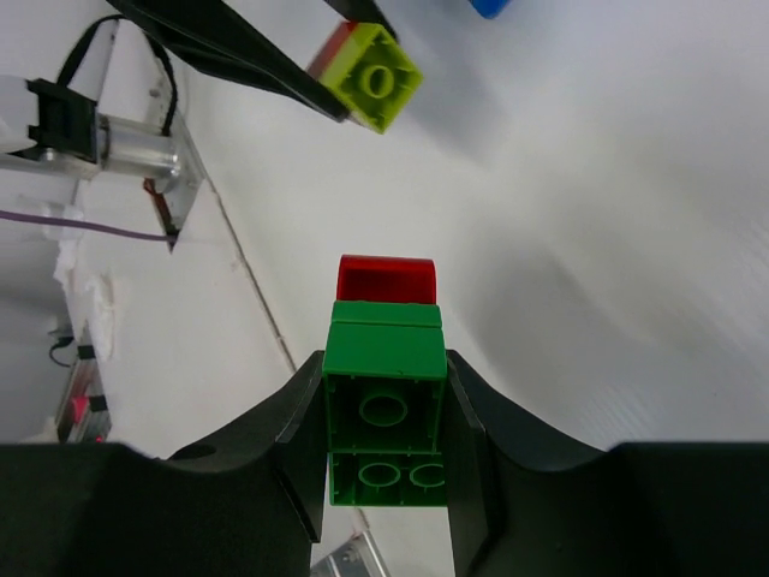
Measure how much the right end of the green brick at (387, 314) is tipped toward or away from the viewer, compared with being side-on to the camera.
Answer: toward the viewer by 2°
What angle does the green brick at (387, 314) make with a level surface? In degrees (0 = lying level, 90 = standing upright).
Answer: 42°
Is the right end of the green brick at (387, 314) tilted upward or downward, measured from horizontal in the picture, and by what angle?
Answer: downward by 3°
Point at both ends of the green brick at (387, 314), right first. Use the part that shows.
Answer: (442, 316) and (332, 311)
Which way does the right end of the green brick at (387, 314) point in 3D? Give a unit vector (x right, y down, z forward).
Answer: (1.00, 0.05, -0.04)
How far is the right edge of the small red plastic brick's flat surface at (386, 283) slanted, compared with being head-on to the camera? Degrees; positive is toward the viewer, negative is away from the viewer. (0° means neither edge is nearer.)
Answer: 1
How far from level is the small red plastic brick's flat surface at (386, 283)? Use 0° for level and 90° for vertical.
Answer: 44°
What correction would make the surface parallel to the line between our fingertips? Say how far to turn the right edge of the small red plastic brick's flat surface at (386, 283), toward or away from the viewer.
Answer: turn it away from the viewer by 1°
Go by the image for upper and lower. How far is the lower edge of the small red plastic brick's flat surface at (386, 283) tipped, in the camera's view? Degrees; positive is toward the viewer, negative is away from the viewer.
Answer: 14
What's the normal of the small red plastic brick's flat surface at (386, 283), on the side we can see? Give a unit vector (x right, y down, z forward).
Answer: (-0.03, -0.23, -0.97)
